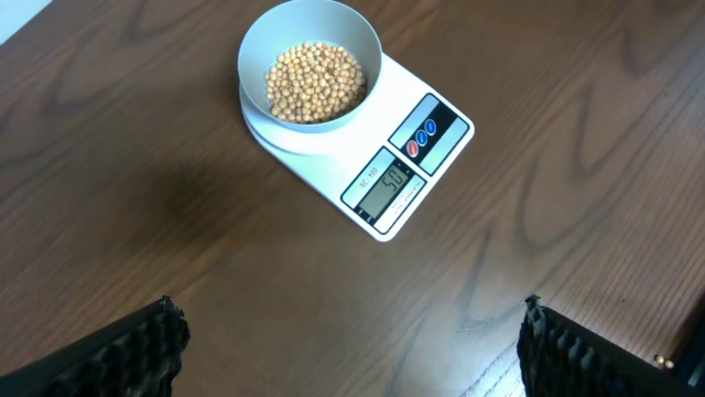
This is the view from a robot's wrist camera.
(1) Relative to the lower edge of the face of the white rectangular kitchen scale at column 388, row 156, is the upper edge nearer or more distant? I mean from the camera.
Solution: more distant
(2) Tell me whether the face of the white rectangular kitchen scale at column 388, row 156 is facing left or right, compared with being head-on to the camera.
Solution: right
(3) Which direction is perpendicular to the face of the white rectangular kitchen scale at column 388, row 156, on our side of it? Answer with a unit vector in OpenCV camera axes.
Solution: x=0.08, y=-0.15, z=-0.99
